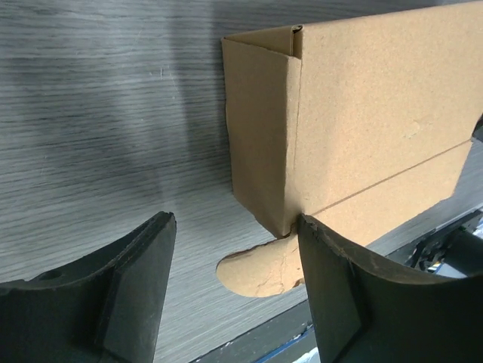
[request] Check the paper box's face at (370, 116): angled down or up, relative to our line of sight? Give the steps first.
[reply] Normal (right, down, forward): x=0.53, y=0.42, z=-0.74
Result: Down.
